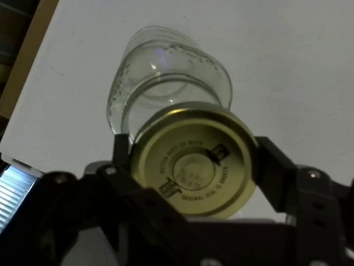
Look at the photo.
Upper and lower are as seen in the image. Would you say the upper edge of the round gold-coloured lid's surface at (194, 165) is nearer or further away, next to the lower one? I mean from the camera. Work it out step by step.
Normal (right, down, forward): [0.10, 0.17, -0.98]
Result: Nearer.
